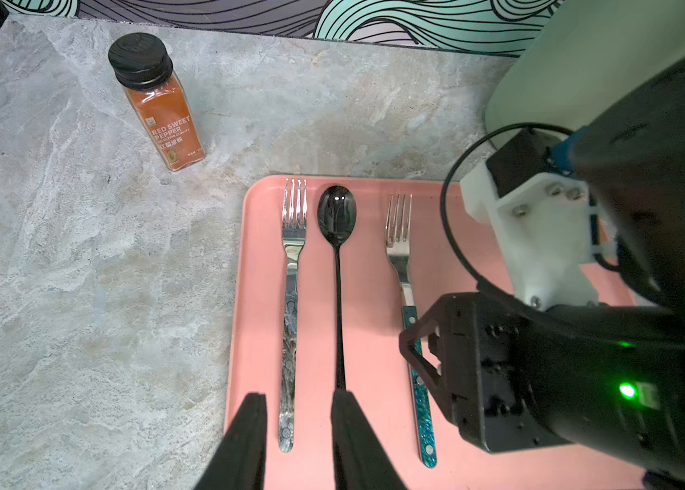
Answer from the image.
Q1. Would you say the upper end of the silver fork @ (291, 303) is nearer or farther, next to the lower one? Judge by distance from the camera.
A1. Farther.

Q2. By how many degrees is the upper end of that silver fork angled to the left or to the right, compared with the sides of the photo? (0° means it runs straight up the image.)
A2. 2° to the right.

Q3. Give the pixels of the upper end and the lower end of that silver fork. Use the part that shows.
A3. (295, 178) and (285, 452)

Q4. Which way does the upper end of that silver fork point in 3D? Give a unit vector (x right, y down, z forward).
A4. x=-0.04, y=-0.91, z=0.40

